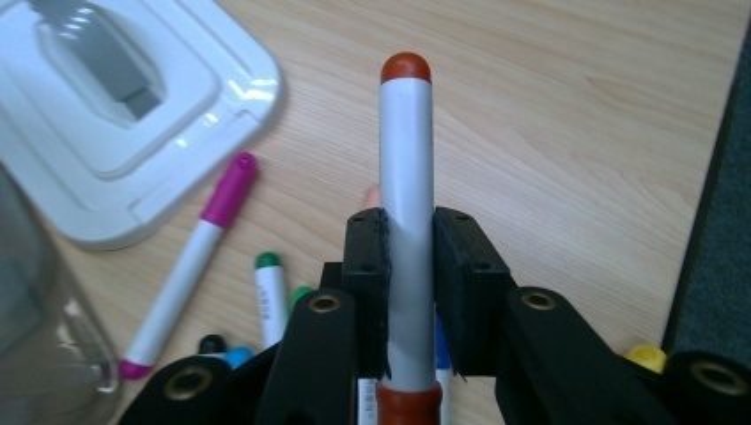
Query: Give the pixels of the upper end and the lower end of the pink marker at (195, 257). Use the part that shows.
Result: (251, 154) and (129, 379)
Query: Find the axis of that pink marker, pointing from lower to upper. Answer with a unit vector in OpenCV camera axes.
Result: x=0.39, y=-0.89, z=0.22
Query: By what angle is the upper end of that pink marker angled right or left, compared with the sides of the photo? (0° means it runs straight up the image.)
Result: 28 degrees right
